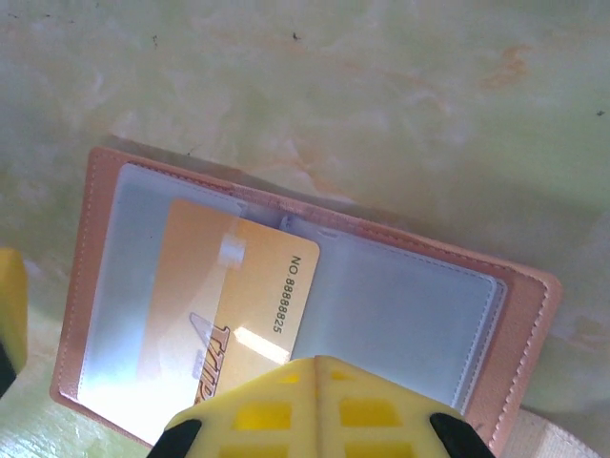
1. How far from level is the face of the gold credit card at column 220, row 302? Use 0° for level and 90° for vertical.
1 deg
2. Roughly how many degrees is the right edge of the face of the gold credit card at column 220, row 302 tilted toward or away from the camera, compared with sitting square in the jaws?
toward by 14 deg
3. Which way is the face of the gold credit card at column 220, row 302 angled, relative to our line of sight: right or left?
left
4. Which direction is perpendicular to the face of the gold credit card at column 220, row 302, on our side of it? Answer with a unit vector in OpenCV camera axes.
(-0.26, 0.04, -0.97)
